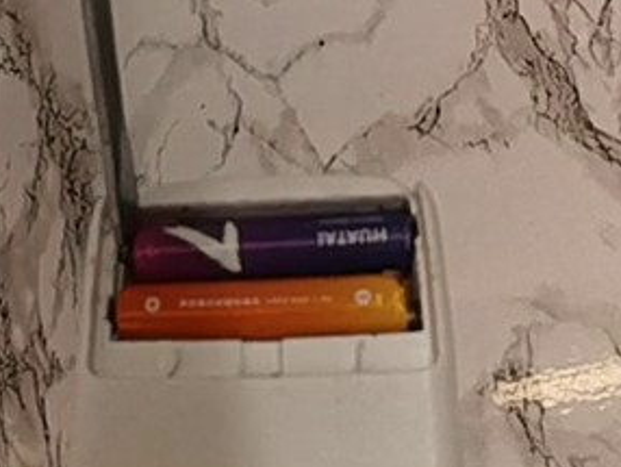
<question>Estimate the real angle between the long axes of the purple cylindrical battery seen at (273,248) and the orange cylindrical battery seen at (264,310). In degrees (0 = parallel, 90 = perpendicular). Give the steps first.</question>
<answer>Ends: left (132,250); right (414,243)
Axis, right to left (right, down, forward): (-1.00, 0.03, 0.01)
Other ends: right (410,301); left (117,315)
Other axis, left to right: (1.00, -0.06, -0.01)
Result: 2 degrees</answer>
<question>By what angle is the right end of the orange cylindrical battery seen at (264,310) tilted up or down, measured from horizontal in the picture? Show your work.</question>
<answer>Ends: right (410,301); left (117,315)
Result: 3 degrees up</answer>
